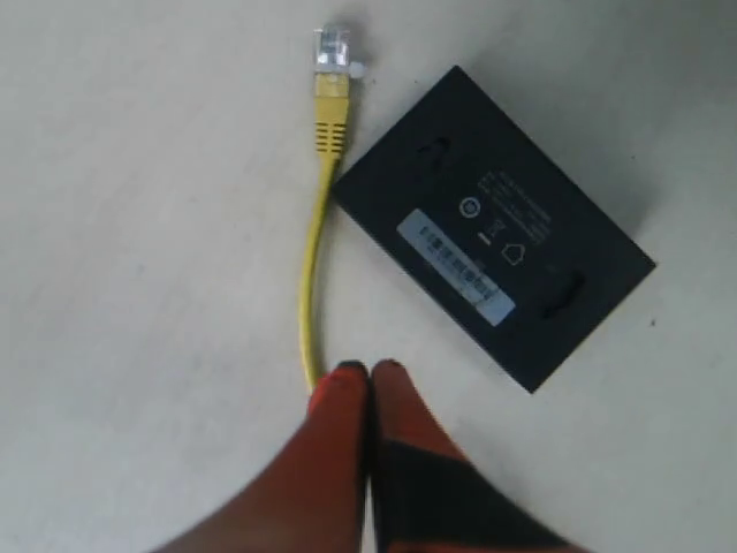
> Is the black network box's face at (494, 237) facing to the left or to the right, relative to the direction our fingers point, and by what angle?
1 degree right
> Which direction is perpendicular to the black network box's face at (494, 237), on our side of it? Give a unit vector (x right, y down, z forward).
[0.03, 0.01, -1.00]
